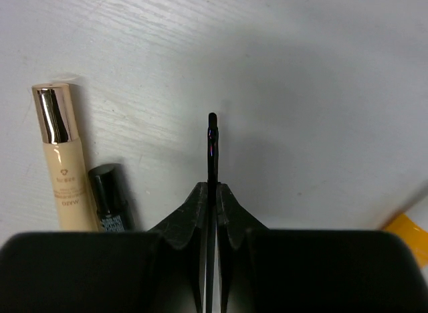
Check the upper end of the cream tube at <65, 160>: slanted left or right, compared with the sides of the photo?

Left.

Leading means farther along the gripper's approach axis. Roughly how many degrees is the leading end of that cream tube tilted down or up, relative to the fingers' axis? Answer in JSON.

{"direction": "up", "degrees": 61}

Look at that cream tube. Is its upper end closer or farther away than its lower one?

Closer.

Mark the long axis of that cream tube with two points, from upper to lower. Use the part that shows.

<51, 83> and <79, 235>

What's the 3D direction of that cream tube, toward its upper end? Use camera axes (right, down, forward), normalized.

[0.02, -0.93, -0.36]

